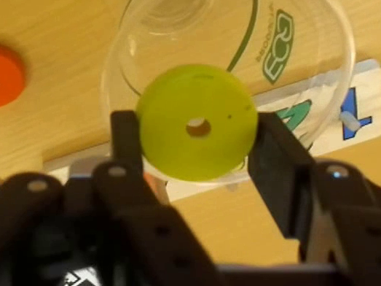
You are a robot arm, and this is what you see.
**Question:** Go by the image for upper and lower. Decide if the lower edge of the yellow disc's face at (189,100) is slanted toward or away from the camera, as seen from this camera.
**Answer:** Away.

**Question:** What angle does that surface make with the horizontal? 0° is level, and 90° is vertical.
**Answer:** 15 deg.

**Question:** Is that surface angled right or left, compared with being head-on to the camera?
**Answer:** Right.

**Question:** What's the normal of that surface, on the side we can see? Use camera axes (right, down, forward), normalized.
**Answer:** (0.16, 0.39, -0.91)

